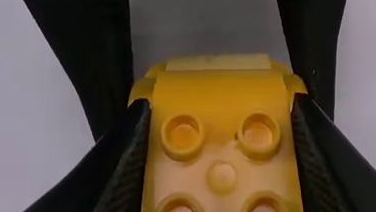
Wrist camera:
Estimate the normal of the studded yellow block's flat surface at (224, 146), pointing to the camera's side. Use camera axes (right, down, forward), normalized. [-0.05, -0.26, -0.96]
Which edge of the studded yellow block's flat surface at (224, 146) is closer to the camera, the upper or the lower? lower
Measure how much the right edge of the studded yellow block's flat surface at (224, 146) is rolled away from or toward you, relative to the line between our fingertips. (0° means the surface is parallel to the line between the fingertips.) 2° away
